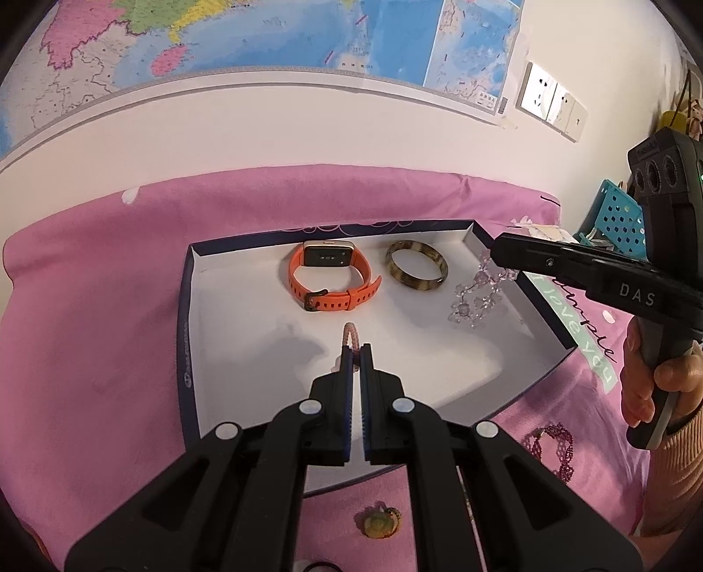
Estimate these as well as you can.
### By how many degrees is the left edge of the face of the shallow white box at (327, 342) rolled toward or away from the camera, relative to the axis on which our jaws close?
10 deg toward

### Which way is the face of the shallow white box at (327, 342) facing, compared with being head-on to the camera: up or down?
Up

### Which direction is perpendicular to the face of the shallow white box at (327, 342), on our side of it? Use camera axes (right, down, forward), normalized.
(0.18, -0.66, -0.73)

